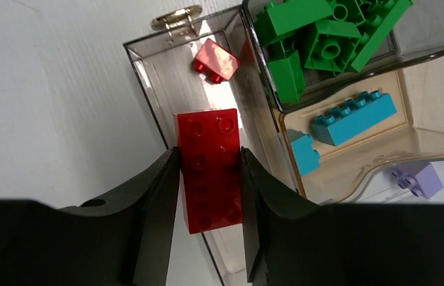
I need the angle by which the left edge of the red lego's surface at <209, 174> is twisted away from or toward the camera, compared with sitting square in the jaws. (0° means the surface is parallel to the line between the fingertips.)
Toward by 9°
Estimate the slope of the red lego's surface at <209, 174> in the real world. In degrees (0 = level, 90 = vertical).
3°
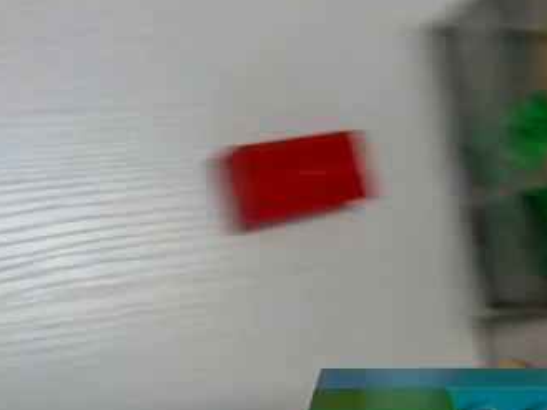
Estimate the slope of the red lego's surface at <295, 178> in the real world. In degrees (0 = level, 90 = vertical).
5°
